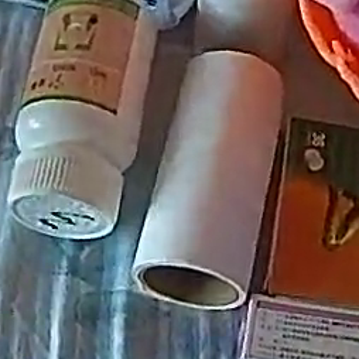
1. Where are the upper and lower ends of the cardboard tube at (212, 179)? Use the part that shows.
(241, 52) and (184, 306)
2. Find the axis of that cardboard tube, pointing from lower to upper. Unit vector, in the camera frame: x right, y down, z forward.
[0.22, -0.89, 0.41]
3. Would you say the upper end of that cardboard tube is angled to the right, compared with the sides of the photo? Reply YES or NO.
YES
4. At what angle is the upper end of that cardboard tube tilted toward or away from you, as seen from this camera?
25° away from me.
